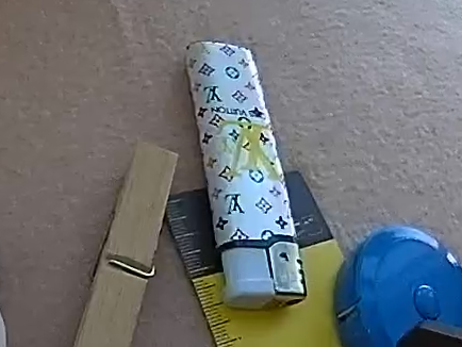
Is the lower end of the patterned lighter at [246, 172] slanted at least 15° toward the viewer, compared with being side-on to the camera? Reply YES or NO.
YES
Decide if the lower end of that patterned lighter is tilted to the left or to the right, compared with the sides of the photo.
Right
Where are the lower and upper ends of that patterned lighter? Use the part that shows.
[267, 307] and [218, 38]
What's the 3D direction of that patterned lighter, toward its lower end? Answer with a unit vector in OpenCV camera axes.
x=0.14, y=0.85, z=-0.50
